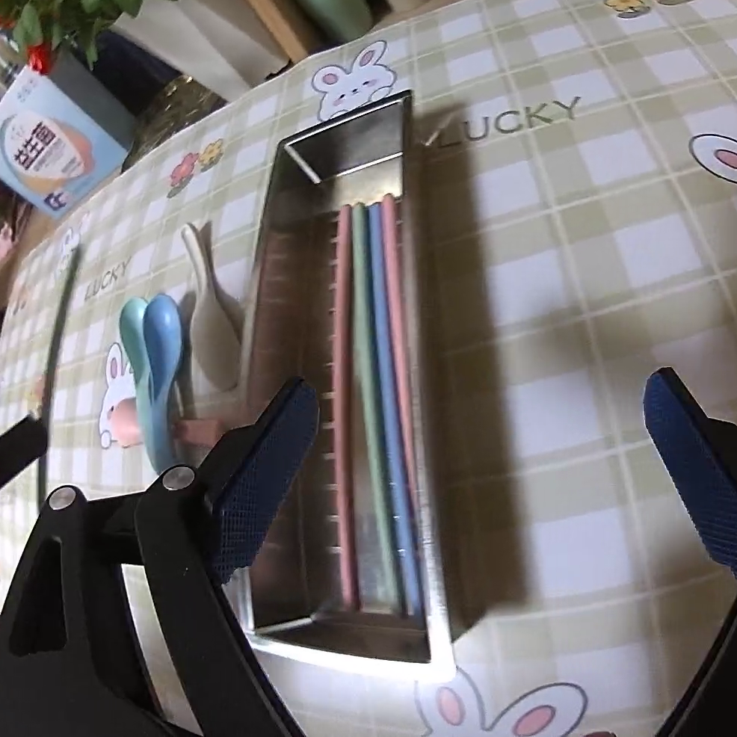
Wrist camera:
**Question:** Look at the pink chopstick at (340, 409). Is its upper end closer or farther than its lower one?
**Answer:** Farther.

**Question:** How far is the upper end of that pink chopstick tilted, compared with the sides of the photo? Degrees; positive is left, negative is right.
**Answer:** 1

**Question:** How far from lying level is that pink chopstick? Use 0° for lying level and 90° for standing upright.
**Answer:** 2 degrees.

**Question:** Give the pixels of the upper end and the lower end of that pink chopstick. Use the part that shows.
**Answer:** (346, 206) and (354, 610)

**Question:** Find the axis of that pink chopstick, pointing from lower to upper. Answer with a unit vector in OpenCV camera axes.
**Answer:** (-0.01, -0.96, 0.29)

